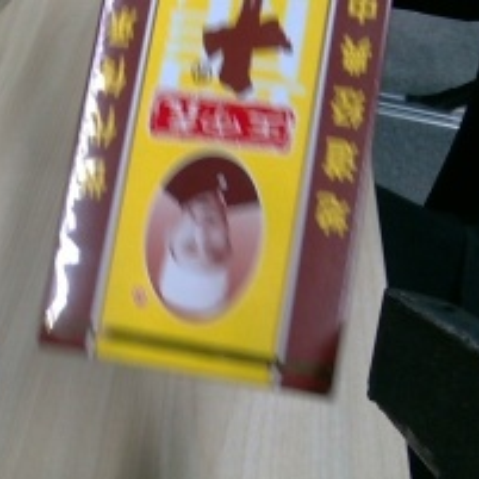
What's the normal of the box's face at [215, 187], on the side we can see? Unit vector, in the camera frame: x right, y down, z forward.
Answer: x=0.13, y=-0.12, z=-0.98
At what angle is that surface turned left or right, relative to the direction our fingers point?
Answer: 4 degrees left
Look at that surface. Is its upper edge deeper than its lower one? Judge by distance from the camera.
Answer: yes
